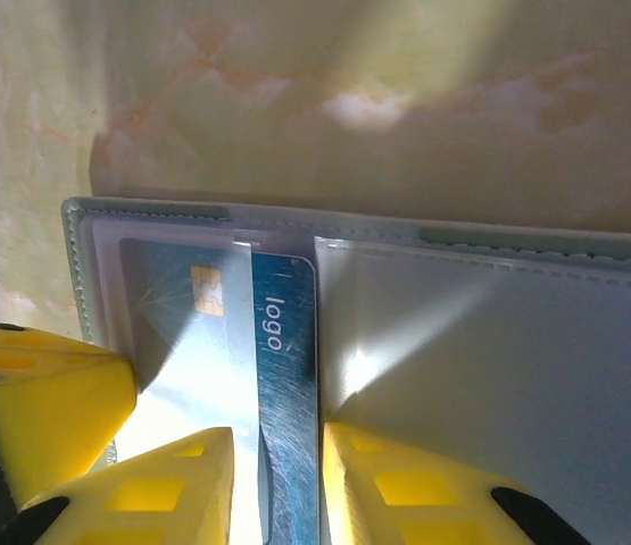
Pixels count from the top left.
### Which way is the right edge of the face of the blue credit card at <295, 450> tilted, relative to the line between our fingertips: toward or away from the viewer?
Toward

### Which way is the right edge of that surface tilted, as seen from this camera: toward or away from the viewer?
Toward

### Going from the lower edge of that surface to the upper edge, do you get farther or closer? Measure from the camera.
Closer

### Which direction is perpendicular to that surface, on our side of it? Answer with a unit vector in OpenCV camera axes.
[-0.47, 0.29, -0.83]

